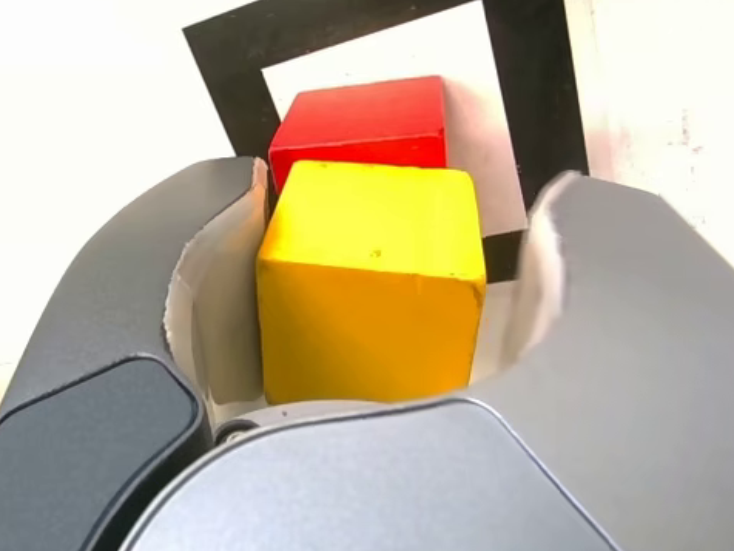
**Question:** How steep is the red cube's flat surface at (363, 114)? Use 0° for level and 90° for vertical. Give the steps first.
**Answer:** Normal (right, down, forward): [-0.10, -0.80, -0.59]
Up: [-0.09, 0.59, -0.80]
Result: 90 deg

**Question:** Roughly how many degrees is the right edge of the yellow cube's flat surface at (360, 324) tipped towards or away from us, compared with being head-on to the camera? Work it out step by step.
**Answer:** Normal (right, down, forward): [-0.08, 0.53, -0.84]
Result: towards by 6 deg

